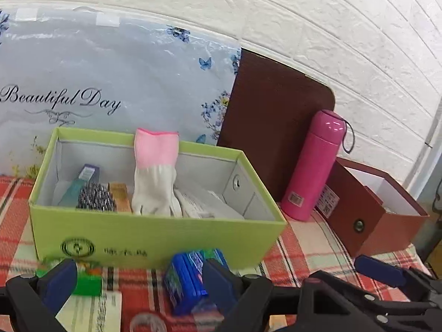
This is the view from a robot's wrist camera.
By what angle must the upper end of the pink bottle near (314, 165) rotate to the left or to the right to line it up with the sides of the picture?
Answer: turn it 18° left
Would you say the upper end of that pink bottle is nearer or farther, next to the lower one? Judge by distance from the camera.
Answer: nearer
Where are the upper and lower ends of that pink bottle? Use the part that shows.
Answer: (330, 111) and (294, 219)
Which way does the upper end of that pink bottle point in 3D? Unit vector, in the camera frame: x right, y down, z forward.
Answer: [0.21, -0.91, -0.36]
